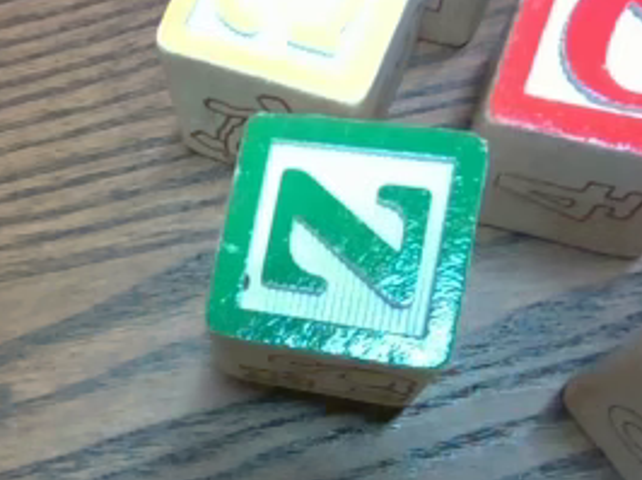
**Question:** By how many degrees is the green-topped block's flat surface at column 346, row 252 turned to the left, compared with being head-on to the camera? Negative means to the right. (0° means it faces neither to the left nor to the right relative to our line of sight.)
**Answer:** -3

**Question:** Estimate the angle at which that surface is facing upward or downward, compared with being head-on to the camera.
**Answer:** 19 degrees upward

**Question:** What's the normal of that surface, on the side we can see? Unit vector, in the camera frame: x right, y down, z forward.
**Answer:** [0.02, -0.34, -0.94]

